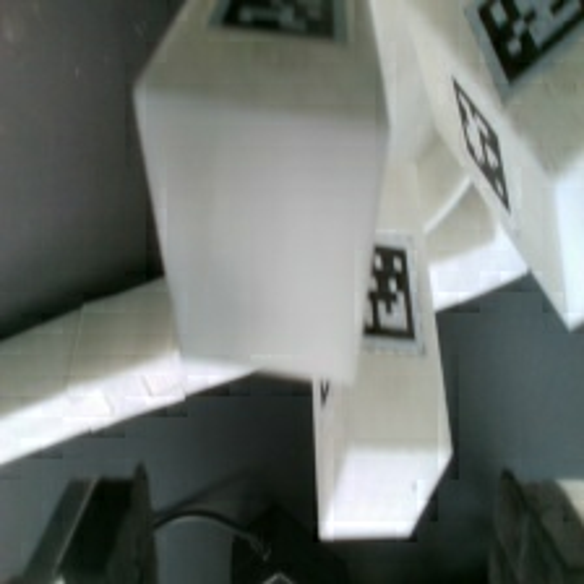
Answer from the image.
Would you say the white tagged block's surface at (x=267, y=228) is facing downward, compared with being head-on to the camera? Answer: yes
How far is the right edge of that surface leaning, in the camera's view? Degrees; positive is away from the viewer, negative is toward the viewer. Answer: -4
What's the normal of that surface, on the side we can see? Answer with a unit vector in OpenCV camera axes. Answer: [-0.01, 0.74, -0.68]
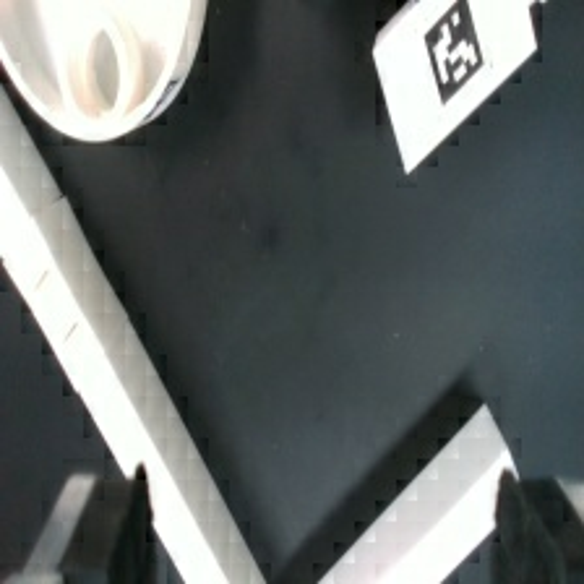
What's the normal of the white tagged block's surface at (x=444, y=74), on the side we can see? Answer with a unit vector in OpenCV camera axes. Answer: [-0.02, 0.30, -0.95]
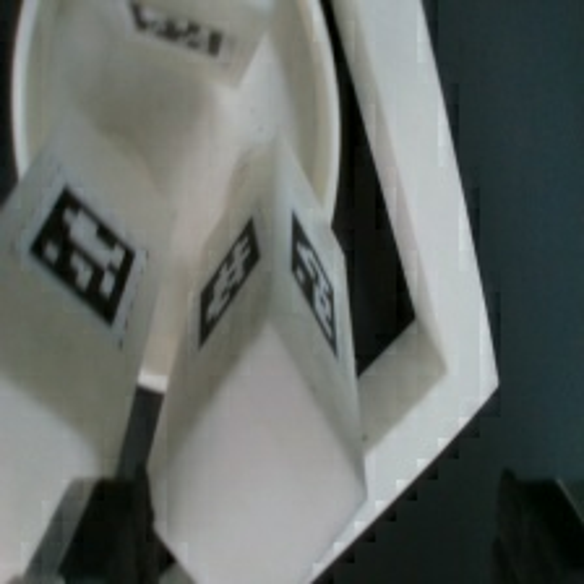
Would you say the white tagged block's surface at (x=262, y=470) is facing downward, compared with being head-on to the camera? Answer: yes
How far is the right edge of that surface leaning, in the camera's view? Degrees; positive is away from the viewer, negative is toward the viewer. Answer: 8
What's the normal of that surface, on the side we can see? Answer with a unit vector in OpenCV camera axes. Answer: [0.17, 0.37, -0.91]
